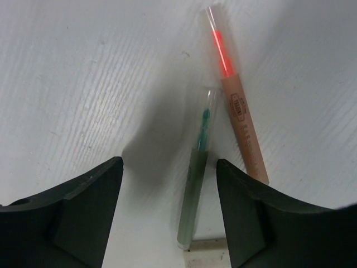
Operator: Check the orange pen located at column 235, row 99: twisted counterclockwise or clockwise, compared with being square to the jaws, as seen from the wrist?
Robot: CCW
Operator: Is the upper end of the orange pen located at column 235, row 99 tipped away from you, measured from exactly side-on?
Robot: Nope
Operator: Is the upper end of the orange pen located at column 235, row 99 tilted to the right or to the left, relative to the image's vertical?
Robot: Left
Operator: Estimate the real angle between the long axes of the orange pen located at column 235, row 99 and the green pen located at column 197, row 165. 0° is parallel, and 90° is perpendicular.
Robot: 28°
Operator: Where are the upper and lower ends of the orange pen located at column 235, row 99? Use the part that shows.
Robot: column 208, row 7 and column 260, row 185
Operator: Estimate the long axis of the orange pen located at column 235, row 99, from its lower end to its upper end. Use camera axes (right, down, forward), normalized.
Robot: x=-0.34, y=-0.91, z=-0.23
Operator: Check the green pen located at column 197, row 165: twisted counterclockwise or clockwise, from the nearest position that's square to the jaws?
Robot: CW
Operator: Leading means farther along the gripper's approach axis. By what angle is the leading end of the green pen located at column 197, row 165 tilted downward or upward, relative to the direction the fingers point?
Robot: 54° up
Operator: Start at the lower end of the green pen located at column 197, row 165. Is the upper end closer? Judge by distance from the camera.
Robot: Yep
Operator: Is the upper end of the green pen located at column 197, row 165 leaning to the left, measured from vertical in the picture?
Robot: Nope
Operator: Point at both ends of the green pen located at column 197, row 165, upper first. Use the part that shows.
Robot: column 210, row 87 and column 182, row 249
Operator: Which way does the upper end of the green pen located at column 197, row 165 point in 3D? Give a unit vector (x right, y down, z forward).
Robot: x=0.14, y=-0.96, z=-0.24
